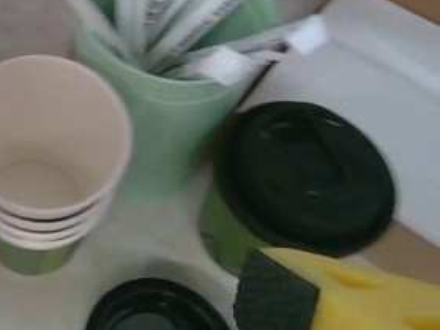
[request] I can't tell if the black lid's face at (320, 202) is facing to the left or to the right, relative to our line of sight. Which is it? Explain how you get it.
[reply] Normal (right, down, forward): [0.30, -0.39, -0.87]
Result: right
